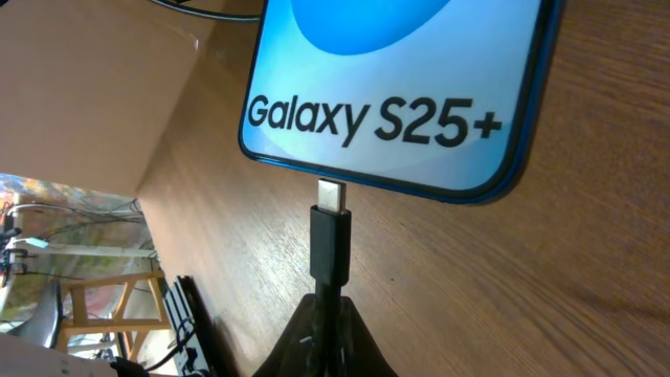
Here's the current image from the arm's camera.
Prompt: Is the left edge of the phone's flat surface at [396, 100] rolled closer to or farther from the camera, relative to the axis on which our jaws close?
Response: farther

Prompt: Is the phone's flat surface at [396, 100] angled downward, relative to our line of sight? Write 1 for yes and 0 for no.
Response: 0

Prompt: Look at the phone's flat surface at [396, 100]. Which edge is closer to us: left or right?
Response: right

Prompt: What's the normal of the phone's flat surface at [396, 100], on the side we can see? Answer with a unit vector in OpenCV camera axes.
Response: (-0.58, -0.10, -0.81)

